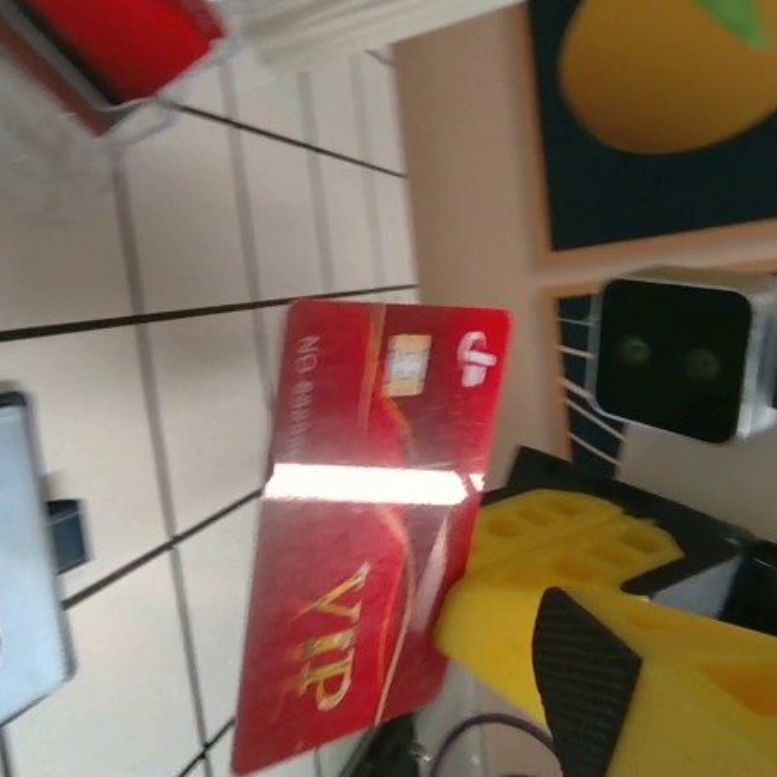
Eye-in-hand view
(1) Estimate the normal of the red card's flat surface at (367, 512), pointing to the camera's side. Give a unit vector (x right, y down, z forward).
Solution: [0.63, 0.24, -0.74]
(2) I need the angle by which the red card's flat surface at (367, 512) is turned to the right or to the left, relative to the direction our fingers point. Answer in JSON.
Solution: {"direction": "right", "degrees": 29}
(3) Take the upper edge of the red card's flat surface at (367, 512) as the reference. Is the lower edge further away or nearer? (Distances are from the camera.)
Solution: Further away
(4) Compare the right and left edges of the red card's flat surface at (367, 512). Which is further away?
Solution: The right edge
